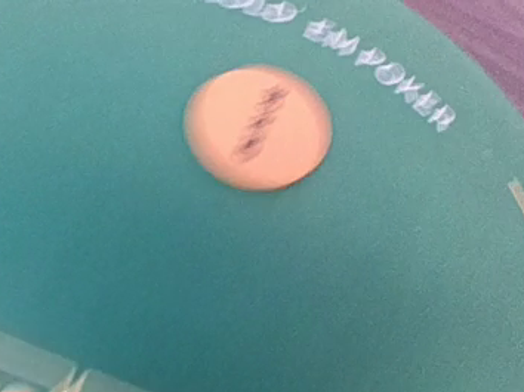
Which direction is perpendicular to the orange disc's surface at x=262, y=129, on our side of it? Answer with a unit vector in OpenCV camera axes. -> [0.25, -0.35, -0.90]
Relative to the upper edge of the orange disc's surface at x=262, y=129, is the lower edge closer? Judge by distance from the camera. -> yes
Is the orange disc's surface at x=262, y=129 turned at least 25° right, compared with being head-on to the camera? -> no
